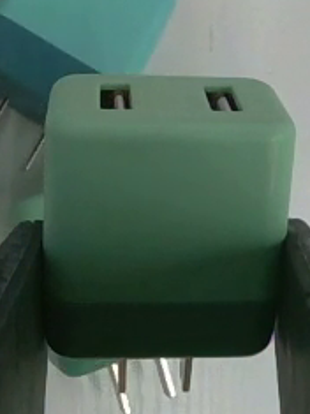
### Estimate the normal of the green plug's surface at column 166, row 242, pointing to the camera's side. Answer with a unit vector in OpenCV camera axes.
(0.05, 0.45, -0.89)

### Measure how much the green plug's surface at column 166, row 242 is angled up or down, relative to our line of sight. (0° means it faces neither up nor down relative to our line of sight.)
Down by 29°

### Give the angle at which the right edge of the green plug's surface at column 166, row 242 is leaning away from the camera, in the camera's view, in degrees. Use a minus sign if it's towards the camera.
4

